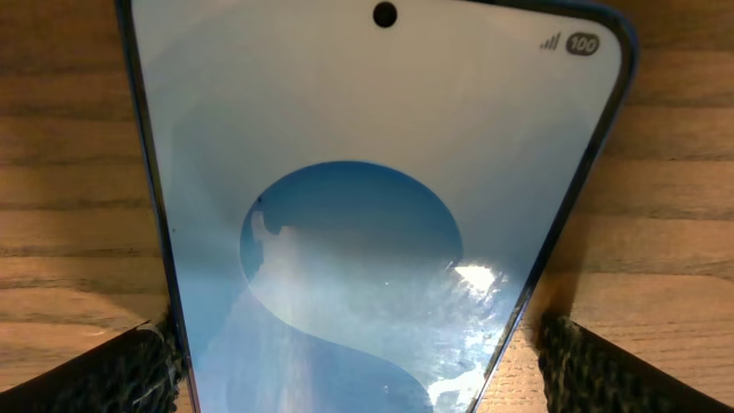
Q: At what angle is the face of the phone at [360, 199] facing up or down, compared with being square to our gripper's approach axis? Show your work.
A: Normal (right, down, forward): (-0.03, 0.52, -0.85)
Fingers: (0.01, -0.44, 0.90)
Result: 6 degrees down
